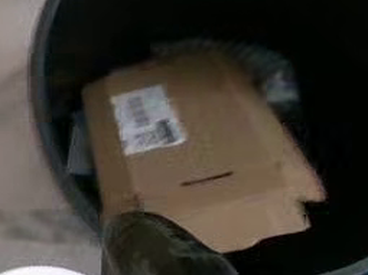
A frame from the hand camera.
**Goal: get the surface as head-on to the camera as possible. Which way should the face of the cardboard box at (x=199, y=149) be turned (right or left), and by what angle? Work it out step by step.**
Normal (right, down, forward): (-0.14, -0.77, -0.62)
Result: Turn it right by 11 deg

